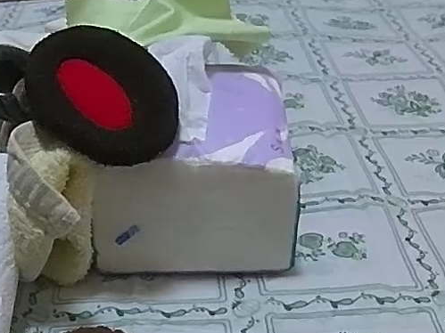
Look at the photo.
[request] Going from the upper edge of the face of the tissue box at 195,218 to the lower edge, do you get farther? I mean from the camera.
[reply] Yes
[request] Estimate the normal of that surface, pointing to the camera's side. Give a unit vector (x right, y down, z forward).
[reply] [0.02, 0.46, -0.89]
